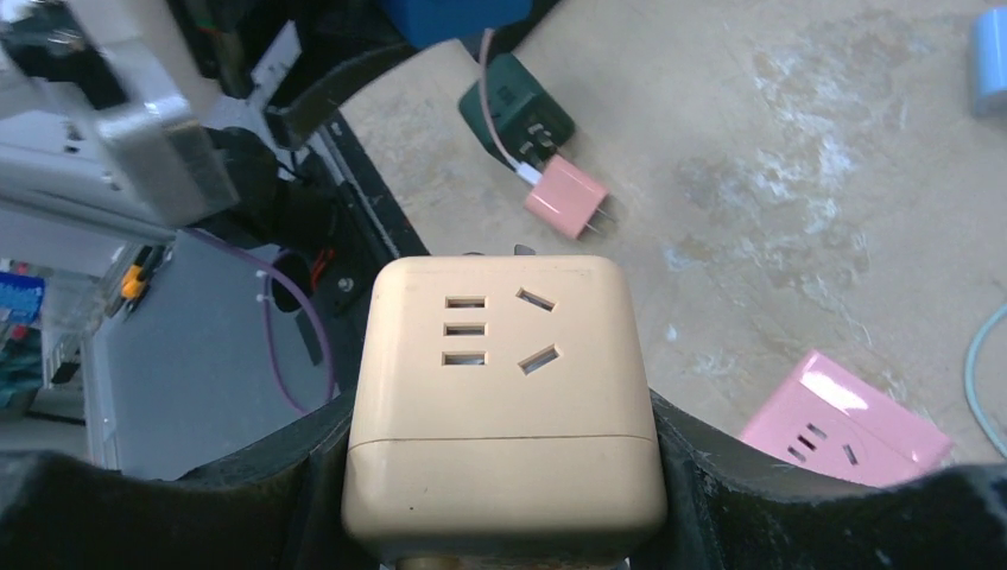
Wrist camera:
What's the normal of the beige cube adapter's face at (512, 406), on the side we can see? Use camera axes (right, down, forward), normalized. [0.01, -0.57, -0.82]
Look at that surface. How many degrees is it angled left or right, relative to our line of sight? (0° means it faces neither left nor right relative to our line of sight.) 2° right.
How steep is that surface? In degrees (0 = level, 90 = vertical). 39°.
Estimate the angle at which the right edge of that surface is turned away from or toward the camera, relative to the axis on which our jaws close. 2° away.
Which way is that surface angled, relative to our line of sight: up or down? Up.
